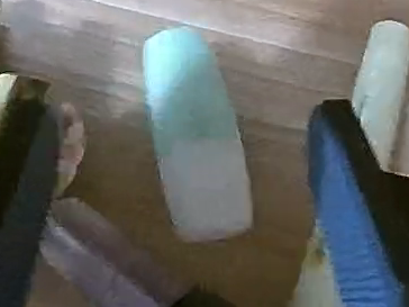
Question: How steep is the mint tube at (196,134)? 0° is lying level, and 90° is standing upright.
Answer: 3°

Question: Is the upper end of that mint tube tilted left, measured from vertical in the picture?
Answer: yes

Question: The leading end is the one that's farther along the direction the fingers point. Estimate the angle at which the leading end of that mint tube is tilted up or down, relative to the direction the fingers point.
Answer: 27° up

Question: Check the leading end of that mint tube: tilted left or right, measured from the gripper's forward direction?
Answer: left

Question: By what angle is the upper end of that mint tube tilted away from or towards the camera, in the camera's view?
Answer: 33° away from the camera

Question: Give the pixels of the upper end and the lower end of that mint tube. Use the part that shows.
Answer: (170,28) and (221,239)

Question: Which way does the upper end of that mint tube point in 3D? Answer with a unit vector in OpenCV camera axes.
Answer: (-0.20, -0.84, 0.50)

